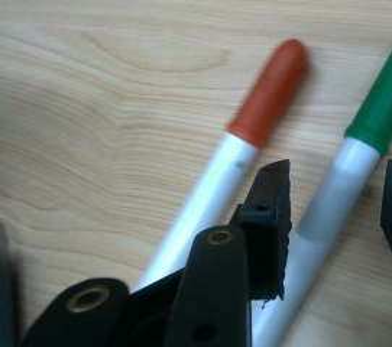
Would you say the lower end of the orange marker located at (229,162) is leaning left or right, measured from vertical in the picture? left
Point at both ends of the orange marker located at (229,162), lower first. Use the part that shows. (149,291) and (303,44)
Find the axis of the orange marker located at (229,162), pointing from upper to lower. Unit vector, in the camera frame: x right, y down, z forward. (-0.51, 0.85, 0.12)
